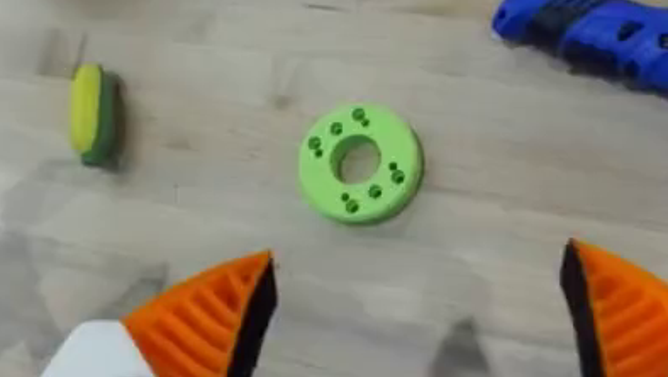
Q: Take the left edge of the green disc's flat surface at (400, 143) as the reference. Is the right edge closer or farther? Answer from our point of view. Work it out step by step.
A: Normal (right, down, forward): [-0.33, -0.27, -0.91]
Result: closer
